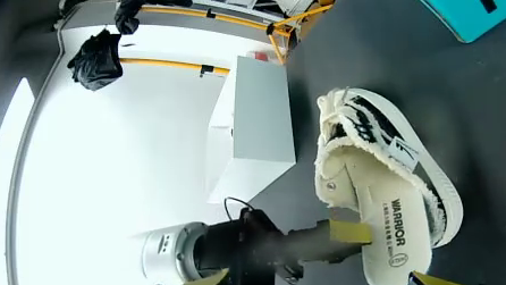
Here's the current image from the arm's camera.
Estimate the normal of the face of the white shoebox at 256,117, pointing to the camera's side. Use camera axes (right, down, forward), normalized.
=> x=0.36, y=-0.44, z=-0.82
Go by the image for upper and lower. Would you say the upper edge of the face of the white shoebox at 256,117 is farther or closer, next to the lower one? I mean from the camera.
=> farther
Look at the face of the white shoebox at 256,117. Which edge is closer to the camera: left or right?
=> the left edge
